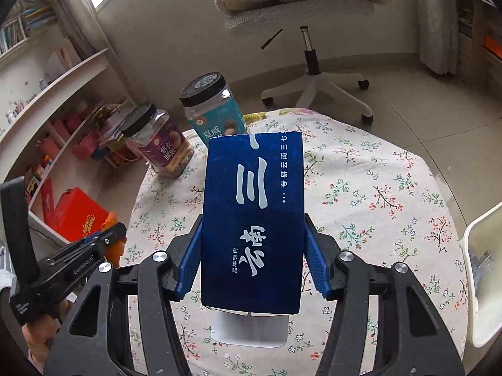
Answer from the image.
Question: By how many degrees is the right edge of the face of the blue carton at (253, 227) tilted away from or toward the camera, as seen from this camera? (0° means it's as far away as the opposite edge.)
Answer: 7 deg toward the camera.

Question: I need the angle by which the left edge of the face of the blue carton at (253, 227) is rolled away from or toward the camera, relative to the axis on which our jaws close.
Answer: 7 deg away from the camera.

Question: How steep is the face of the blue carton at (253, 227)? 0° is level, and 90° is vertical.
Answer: 28 deg.

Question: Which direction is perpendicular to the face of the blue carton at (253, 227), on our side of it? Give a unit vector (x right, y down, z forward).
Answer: [-0.14, -0.18, -0.97]

